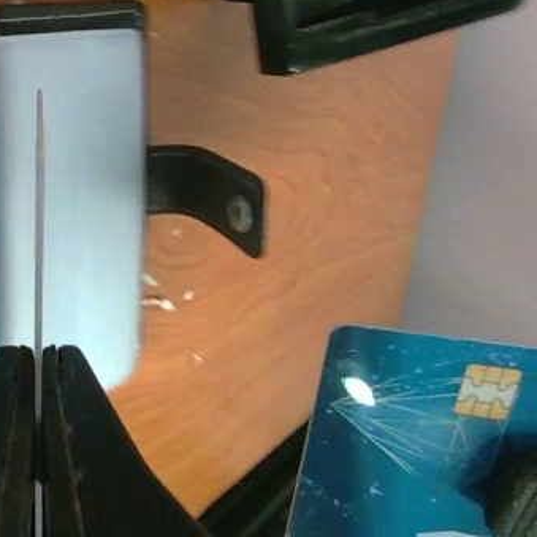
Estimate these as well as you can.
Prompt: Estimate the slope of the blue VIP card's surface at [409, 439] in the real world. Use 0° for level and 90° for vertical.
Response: 60 degrees

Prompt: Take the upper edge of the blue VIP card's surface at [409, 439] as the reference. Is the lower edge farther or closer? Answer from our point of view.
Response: farther

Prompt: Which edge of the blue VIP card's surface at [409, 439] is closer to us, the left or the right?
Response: left

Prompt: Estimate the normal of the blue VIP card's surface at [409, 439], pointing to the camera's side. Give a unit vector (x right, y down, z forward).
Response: x=0.11, y=0.49, z=-0.86

